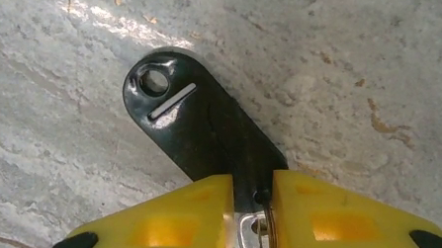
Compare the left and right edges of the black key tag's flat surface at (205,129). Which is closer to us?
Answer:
Right.
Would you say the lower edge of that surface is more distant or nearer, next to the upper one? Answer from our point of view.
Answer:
More distant.
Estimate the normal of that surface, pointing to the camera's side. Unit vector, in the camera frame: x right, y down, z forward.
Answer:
[-0.14, 0.48, -0.87]
